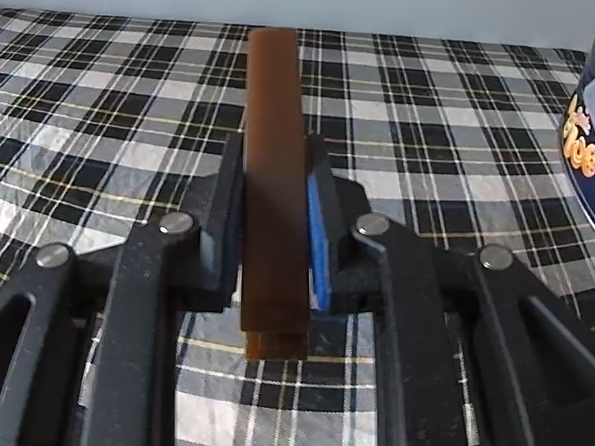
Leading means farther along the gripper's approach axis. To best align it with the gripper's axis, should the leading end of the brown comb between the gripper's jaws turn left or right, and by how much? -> Turn it right by 1°.
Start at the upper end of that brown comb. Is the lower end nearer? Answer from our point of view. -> Yes.
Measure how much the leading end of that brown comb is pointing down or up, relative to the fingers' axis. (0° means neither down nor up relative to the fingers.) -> Up by 37°.
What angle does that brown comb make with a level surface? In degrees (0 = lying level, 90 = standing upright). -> 23°.
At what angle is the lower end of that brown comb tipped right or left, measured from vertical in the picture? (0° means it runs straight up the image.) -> Right by 1°.
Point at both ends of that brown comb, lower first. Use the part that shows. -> (277, 358) and (273, 28)
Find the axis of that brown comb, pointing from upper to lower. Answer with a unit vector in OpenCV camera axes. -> [0.03, 0.97, -0.22]
